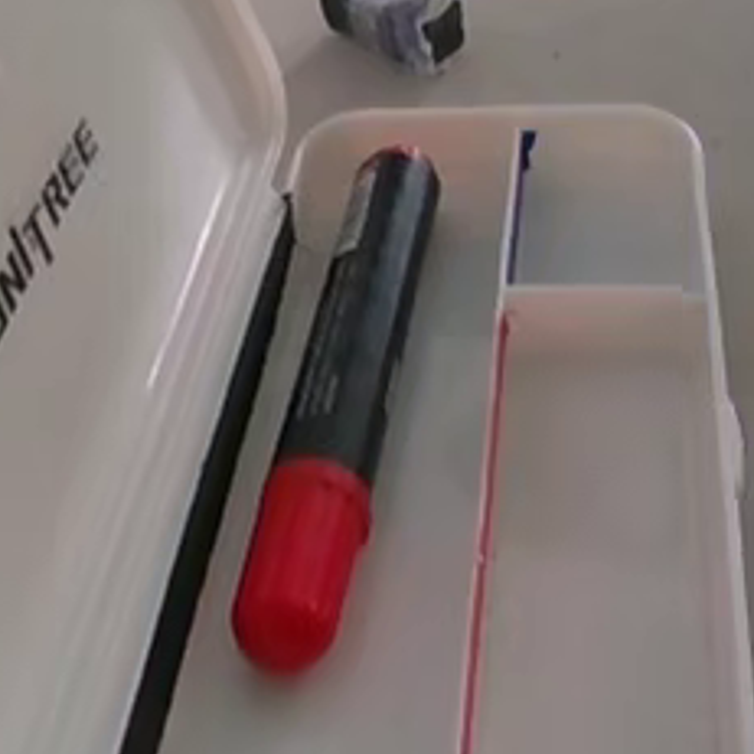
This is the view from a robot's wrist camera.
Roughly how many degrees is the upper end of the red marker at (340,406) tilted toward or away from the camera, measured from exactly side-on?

44 degrees away

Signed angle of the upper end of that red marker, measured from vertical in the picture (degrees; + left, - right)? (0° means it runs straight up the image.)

-13

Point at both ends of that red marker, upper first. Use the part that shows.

(402,147) and (276,672)

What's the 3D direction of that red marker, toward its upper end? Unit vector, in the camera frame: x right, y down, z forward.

[0.15, -0.71, 0.69]

